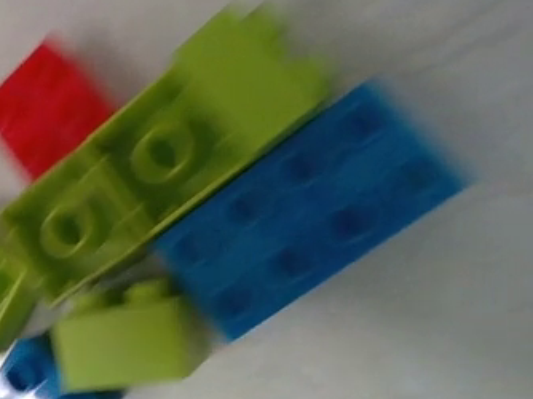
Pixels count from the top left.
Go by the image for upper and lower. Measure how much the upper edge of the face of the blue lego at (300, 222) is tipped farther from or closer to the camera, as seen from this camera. 0 degrees.
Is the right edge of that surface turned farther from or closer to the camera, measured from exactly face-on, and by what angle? 1 degree closer.
